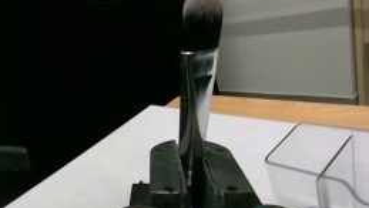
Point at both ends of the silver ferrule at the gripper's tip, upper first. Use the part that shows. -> (200, 48) and (189, 184)
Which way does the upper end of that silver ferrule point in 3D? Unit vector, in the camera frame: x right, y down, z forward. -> x=0.06, y=-0.94, z=-0.34
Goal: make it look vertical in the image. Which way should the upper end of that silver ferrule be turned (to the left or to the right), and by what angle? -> turn it left by 5°
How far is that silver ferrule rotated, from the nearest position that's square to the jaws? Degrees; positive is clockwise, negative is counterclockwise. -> 1
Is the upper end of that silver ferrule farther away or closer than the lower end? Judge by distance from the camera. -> closer
